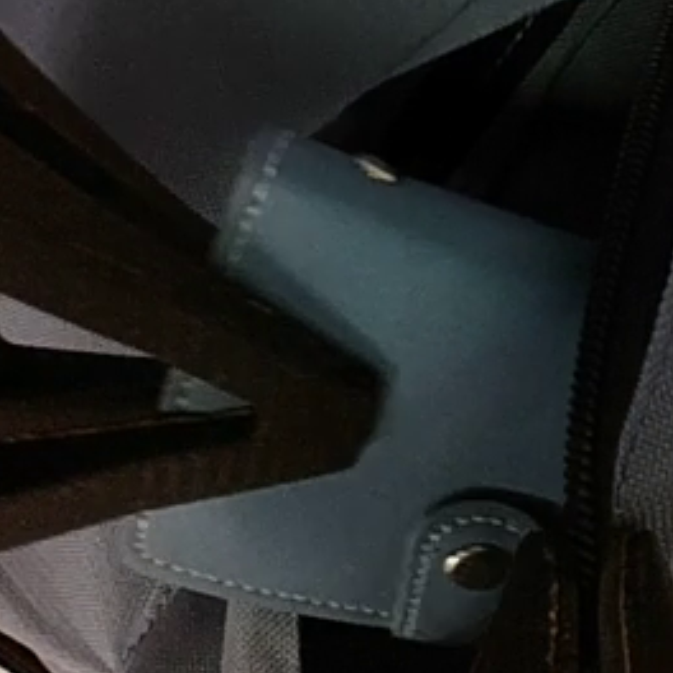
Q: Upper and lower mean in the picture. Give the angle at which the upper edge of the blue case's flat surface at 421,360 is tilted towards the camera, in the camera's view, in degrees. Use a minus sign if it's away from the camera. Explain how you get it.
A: Normal (right, down, forward): [0.03, 0.32, -0.95]
Result: 20
